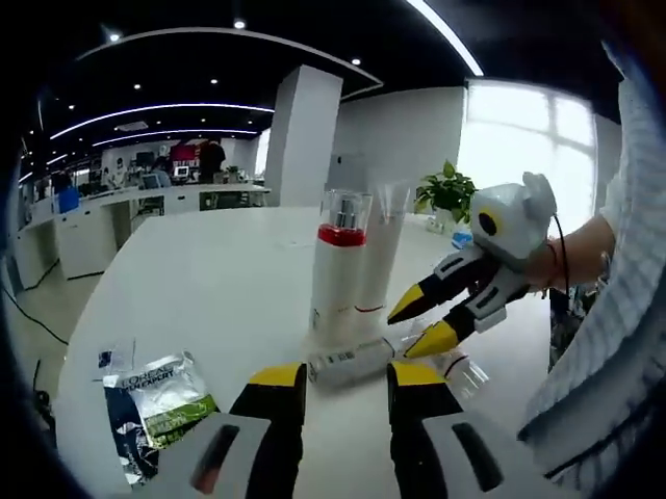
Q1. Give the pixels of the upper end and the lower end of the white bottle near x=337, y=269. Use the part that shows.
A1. x=345, y=191 and x=330, y=347

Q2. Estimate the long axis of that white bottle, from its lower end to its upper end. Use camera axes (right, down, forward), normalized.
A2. (0.09, -0.97, -0.23)

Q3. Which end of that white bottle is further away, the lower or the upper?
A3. Lower

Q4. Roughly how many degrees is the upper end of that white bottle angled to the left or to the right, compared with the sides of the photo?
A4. Right by 6 deg

